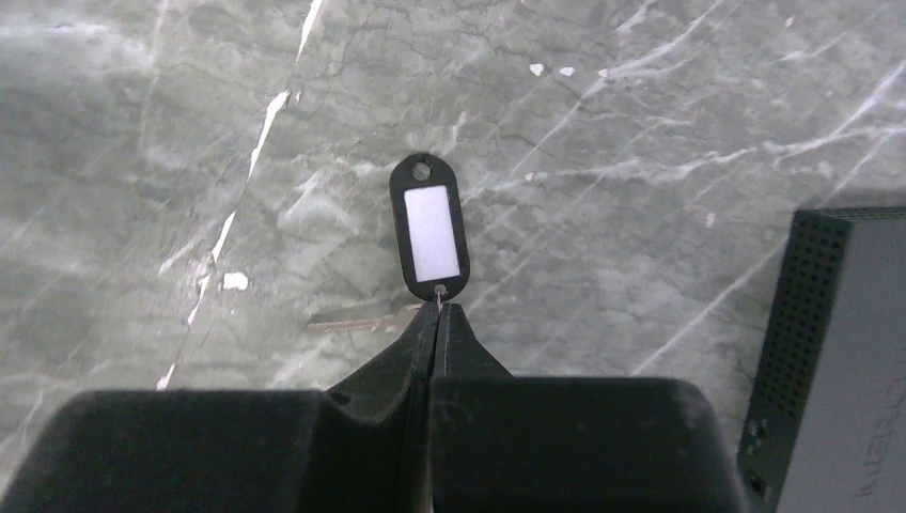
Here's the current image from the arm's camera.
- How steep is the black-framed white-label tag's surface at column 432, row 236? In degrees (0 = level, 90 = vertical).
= 12°
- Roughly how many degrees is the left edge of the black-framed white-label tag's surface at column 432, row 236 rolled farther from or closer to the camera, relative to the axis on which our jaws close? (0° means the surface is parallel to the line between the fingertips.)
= closer by 11°
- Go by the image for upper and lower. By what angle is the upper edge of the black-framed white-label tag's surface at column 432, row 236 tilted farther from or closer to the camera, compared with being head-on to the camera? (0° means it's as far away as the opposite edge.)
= closer by 3°
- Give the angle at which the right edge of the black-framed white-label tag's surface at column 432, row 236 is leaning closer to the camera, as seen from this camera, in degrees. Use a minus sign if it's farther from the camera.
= -7
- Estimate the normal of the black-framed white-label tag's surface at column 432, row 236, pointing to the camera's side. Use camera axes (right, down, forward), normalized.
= (0.17, 0.09, -0.98)
